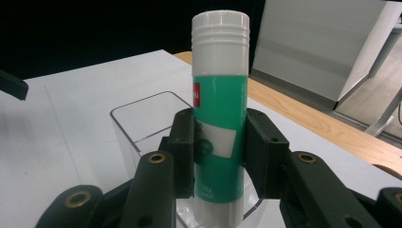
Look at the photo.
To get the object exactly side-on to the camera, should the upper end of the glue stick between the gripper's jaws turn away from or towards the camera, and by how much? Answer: turn it 10 degrees away from the camera
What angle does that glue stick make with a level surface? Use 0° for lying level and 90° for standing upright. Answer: 61 degrees
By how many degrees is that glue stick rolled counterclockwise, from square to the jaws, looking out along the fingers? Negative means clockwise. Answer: -1
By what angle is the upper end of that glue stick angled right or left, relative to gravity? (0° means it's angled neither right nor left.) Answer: 5 degrees left
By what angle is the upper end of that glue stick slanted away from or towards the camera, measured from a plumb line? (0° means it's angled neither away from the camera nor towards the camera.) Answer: 29 degrees away from the camera
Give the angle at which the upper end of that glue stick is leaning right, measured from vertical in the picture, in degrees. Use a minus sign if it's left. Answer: 2
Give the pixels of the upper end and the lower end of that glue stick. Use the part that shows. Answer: [223, 10] and [217, 227]
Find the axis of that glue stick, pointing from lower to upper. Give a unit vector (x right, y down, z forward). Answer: x=0.02, y=-0.99, z=-0.12
